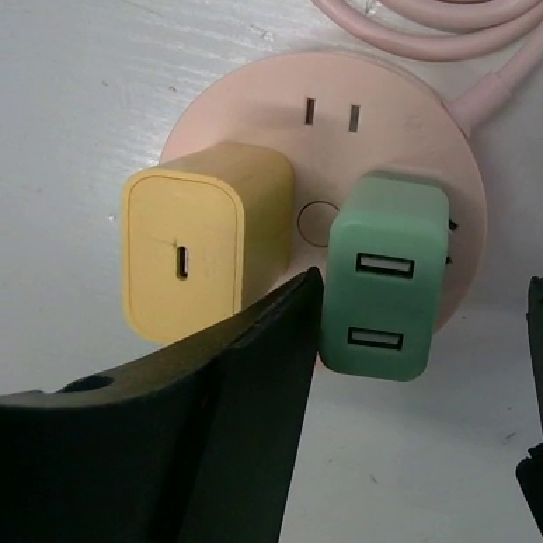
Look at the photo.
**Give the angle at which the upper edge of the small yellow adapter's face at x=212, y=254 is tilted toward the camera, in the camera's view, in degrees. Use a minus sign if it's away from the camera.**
20

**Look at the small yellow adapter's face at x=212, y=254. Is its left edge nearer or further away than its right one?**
Further away.

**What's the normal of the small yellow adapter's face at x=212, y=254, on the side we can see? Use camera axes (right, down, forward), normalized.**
[-0.26, 0.35, -0.90]

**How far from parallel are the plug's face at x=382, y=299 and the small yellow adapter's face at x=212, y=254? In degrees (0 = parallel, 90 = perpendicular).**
1 deg.

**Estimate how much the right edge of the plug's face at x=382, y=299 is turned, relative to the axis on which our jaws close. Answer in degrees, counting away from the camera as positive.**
1

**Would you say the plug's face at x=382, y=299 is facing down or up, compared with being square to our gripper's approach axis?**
Up.

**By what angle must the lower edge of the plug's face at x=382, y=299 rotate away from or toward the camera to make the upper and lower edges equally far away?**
Turn it 24 deg toward the camera.

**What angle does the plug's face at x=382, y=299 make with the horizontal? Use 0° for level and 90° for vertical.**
1 deg.

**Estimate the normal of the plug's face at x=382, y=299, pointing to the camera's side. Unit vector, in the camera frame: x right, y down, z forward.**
[-0.27, 0.36, -0.89]

